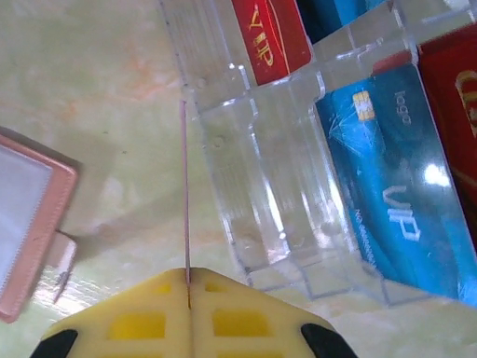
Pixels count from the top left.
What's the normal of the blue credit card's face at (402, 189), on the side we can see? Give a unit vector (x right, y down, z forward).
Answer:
x=-0.87, y=0.28, z=-0.40
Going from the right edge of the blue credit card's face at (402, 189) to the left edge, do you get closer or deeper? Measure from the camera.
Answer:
deeper
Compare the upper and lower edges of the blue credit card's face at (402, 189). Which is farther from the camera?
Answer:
lower
